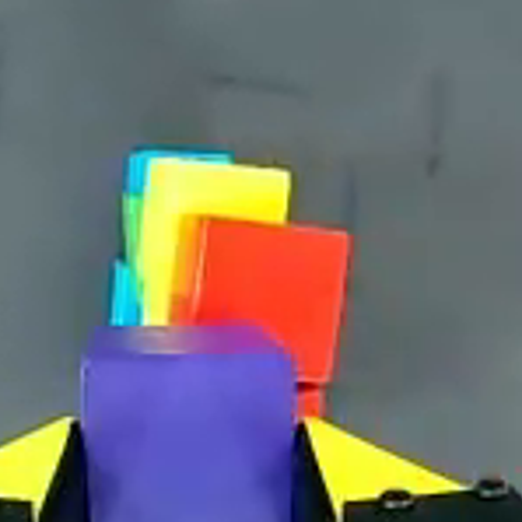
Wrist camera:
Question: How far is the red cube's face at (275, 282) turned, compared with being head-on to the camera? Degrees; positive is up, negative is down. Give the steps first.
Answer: Normal (right, down, forward): [0.20, 0.10, -0.97]
Result: -8

